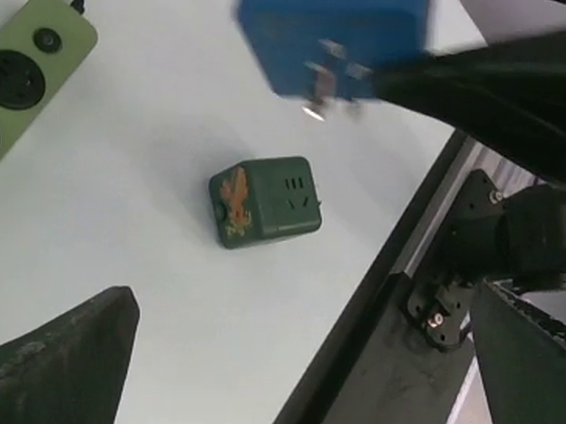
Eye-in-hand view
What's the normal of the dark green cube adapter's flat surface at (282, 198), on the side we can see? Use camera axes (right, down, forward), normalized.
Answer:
(0.55, -0.21, -0.81)
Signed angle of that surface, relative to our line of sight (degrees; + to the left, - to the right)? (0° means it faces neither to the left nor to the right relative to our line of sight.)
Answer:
-35
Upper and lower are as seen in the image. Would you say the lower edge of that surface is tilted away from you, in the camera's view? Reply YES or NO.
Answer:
NO
